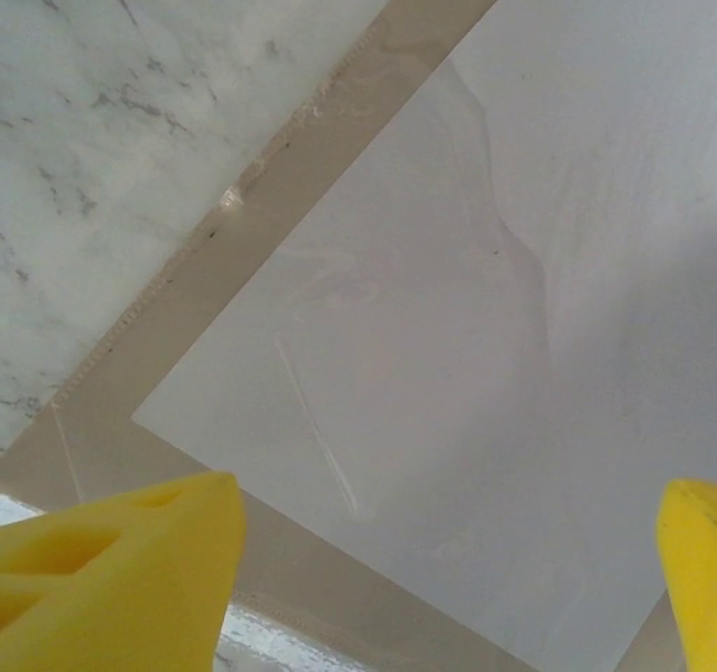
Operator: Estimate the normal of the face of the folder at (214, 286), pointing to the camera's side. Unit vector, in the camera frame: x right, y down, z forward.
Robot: (0.22, 0.13, -0.97)
